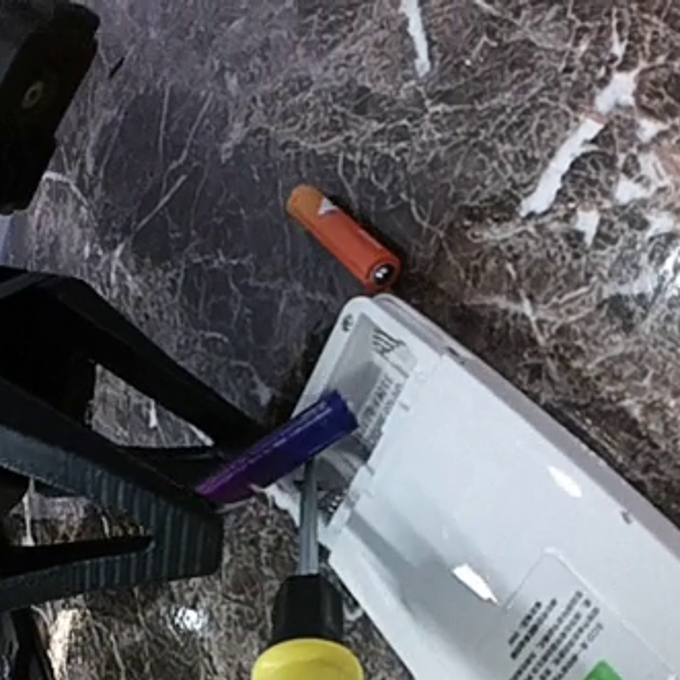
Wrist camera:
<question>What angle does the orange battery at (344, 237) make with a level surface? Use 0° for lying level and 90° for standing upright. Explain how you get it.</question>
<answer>Ends: right (395, 281); left (291, 194)
Axis, left to right (right, down, forward): [0.51, 0.54, -0.67]
Up: [-0.74, -0.16, -0.65]
Result: 2 deg</answer>
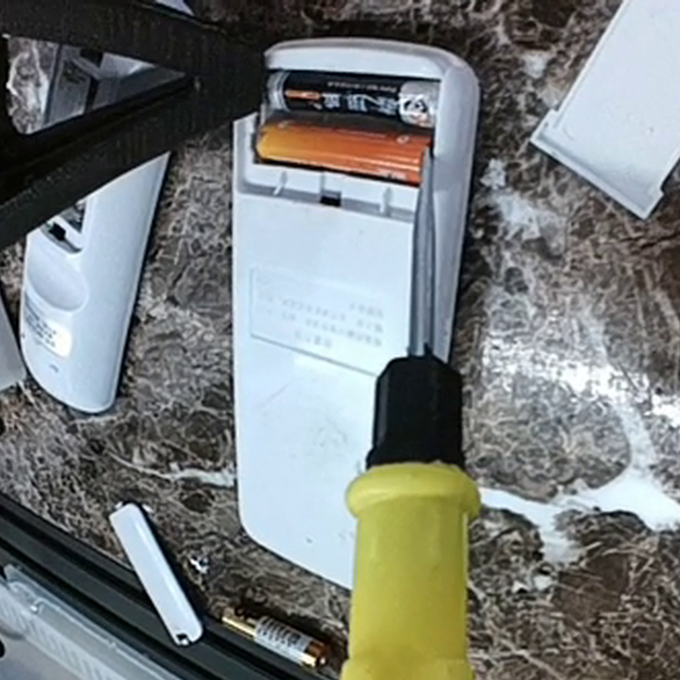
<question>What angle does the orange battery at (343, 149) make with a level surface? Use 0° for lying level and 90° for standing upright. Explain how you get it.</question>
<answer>Ends: right (428, 163); left (257, 138)
Axis, left to right (right, down, forward): [0.83, 0.26, -0.49]
Up: [-0.56, 0.31, -0.77]
Result: 1 deg</answer>
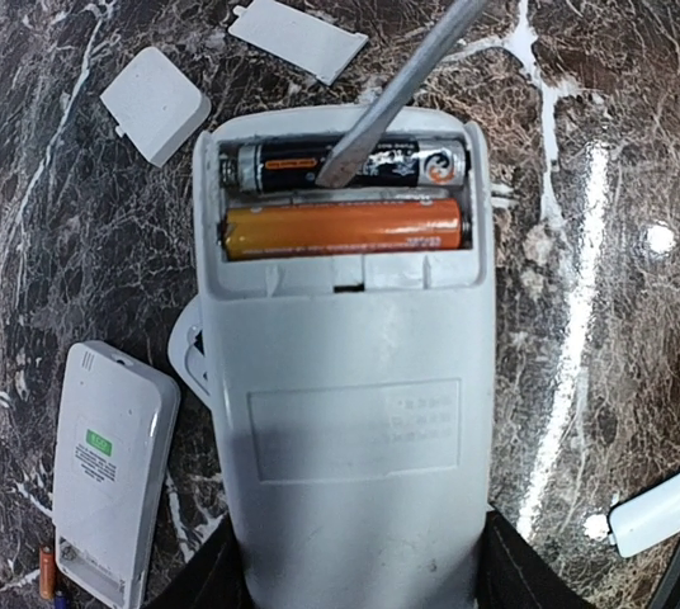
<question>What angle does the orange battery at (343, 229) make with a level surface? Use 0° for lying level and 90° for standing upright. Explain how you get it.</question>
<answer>Ends: right (463, 222); left (223, 239)
Axis, left to right (right, down, forward): [1.00, -0.07, -0.02]
Up: [-0.20, -0.01, -0.98]
Result: 11 deg</answer>
